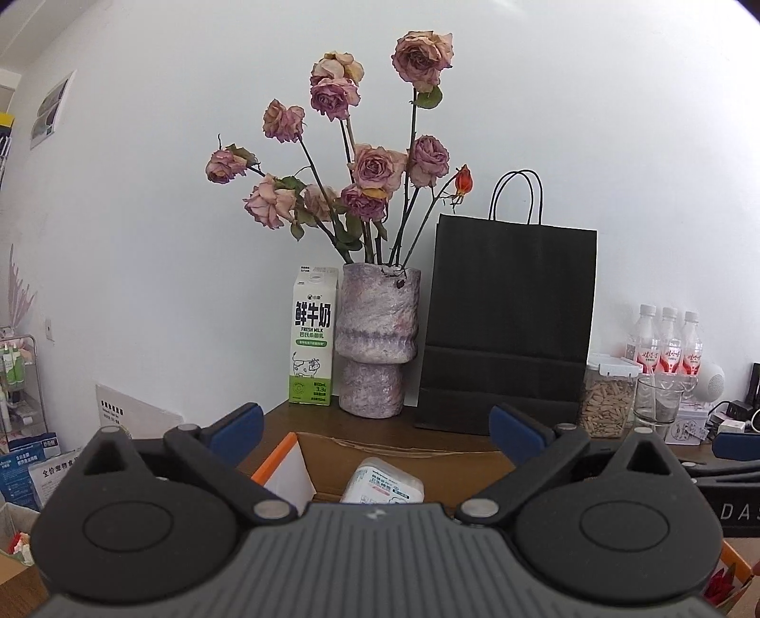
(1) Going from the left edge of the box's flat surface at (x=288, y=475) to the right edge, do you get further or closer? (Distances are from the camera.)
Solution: Further.
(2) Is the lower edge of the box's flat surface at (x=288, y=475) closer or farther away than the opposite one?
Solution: Closer.
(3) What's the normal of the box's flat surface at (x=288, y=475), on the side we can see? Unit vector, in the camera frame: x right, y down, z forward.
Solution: (0.98, -0.19, -0.10)
